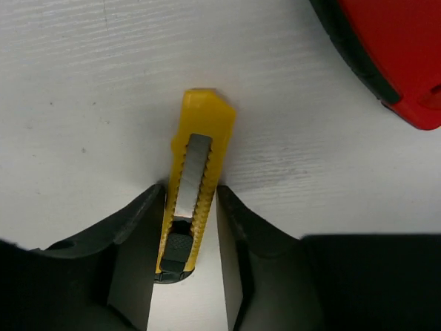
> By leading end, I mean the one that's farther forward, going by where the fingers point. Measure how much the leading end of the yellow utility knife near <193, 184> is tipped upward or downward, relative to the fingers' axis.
Up by 70 degrees.
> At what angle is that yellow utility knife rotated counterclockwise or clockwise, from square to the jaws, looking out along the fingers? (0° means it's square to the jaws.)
CW by 11 degrees.
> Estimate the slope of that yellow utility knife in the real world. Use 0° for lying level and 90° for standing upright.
4 degrees.
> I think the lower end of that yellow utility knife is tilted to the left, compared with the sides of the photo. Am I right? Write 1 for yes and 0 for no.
1
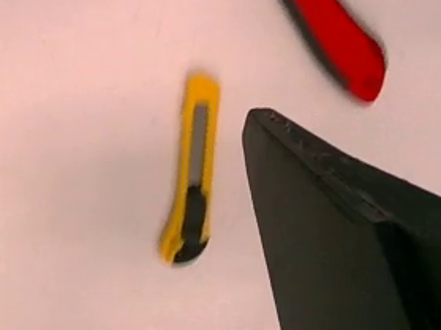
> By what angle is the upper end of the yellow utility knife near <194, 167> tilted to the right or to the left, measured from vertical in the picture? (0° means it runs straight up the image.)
Right by 6 degrees.
